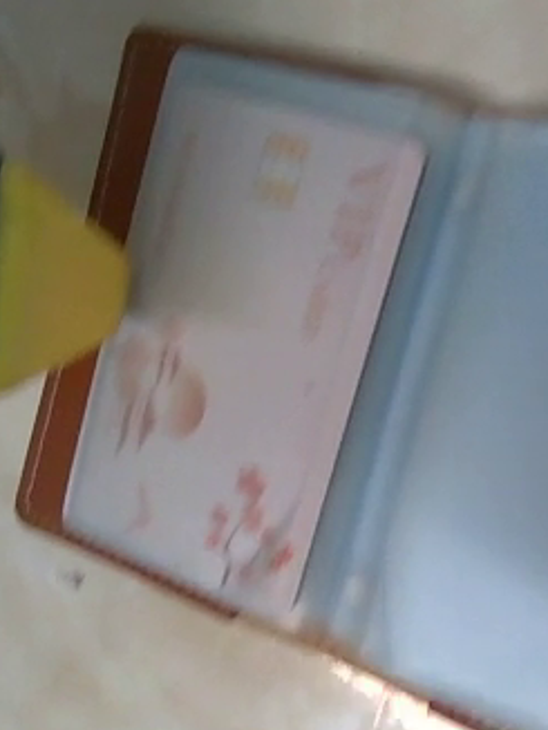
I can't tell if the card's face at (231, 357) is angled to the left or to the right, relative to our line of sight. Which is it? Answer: to the left
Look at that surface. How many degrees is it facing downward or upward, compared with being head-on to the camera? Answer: 7 deg upward
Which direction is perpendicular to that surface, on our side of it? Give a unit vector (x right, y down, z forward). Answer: x=-0.60, y=-0.09, z=-0.79
